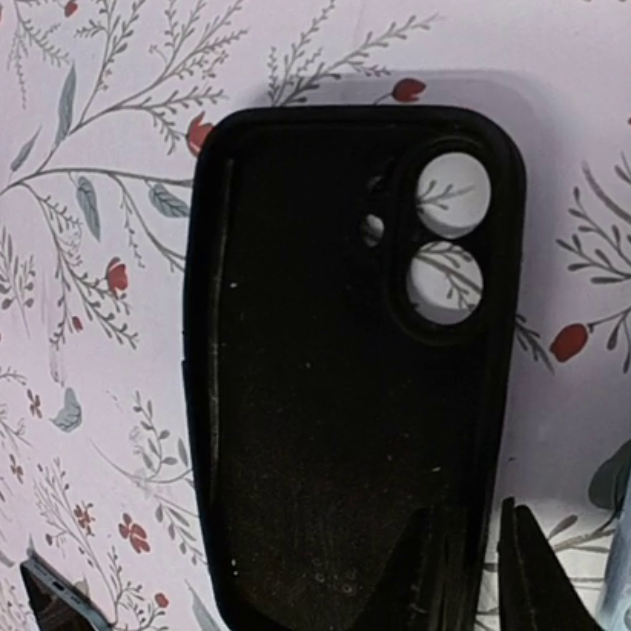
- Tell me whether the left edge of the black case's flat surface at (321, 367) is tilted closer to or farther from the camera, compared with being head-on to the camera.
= Farther from the camera.
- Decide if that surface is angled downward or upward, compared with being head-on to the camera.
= Downward.
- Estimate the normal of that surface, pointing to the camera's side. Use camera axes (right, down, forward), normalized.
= [-0.51, 0.16, -0.84]
